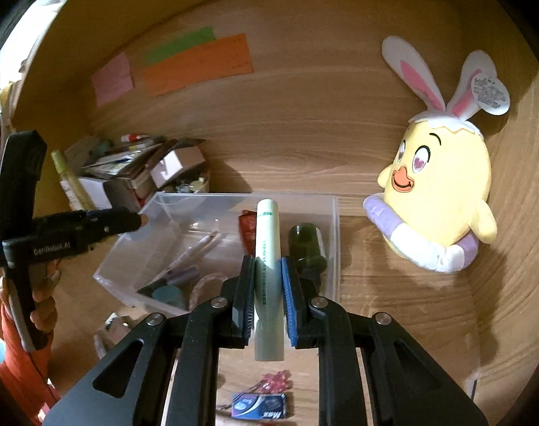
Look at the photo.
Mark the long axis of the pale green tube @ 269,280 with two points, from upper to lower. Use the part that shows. 268,199 and 269,361
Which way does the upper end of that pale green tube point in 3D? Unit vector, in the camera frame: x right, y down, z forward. (-0.01, -0.80, 0.60)
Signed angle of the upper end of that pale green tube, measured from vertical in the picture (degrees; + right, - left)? 0
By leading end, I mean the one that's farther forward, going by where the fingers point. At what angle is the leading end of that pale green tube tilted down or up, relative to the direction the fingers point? up by 38°
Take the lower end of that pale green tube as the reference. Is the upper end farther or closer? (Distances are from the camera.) farther
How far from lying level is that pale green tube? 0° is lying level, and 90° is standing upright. 12°
